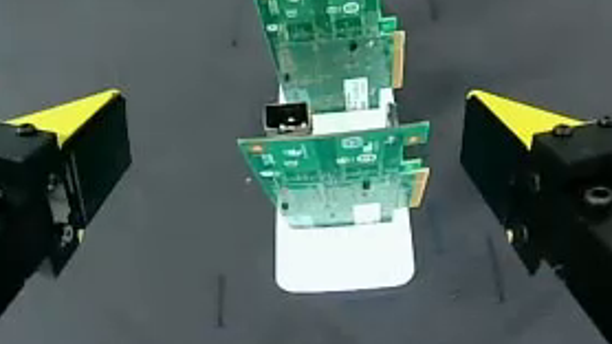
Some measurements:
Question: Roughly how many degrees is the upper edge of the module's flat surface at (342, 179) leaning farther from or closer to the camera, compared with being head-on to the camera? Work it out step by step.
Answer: Normal (right, down, forward): [0.01, 0.93, -0.38]
Result: 69 deg closer to the camera

